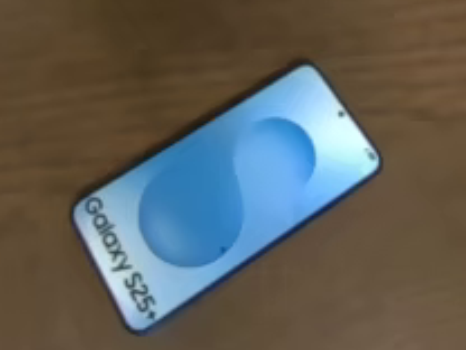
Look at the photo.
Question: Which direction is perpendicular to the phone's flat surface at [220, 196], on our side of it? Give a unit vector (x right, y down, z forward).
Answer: x=0.03, y=-0.22, z=-0.97

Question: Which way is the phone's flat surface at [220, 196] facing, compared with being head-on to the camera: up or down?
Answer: up

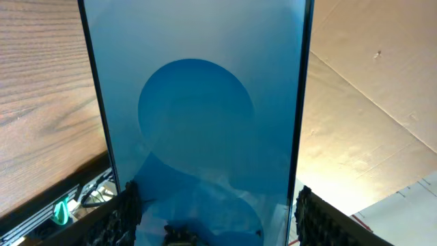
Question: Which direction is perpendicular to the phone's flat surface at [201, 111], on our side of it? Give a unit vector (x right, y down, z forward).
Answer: x=-0.10, y=0.31, z=-0.94

